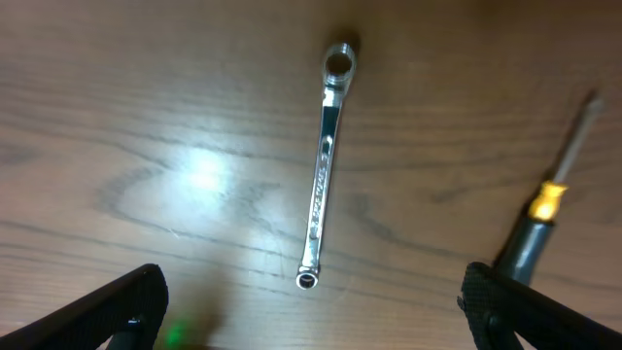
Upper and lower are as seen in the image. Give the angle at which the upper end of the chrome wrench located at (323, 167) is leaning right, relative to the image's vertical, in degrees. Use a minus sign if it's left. 8
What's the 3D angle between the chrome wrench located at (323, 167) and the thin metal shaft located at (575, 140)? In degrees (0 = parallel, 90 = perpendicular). 4 deg
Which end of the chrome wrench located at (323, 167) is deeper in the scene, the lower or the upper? the lower end
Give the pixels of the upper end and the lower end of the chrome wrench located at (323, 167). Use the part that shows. (341, 43) and (306, 289)
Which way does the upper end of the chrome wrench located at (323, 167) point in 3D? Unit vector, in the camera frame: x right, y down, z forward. (0.11, -0.88, -0.45)
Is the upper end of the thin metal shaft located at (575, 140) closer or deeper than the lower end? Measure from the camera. closer
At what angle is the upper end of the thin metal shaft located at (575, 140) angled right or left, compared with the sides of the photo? 26 deg right
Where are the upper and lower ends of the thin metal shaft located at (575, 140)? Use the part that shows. (597, 95) and (555, 183)
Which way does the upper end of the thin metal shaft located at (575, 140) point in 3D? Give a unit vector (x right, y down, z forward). (0.12, -0.91, -0.40)
